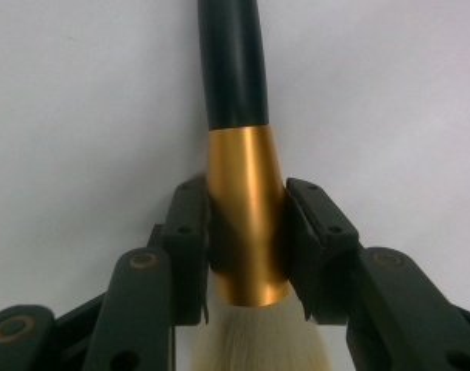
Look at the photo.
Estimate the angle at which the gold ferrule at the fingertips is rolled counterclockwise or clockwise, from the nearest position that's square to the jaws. 4° CCW
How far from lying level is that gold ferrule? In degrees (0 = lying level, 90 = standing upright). 6°
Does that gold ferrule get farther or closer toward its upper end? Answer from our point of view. closer
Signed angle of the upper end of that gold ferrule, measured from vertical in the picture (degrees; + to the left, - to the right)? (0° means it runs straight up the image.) 3
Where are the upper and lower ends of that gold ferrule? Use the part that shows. (240, 127) and (249, 306)
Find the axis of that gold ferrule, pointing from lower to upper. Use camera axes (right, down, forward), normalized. [-0.05, -0.99, -0.10]
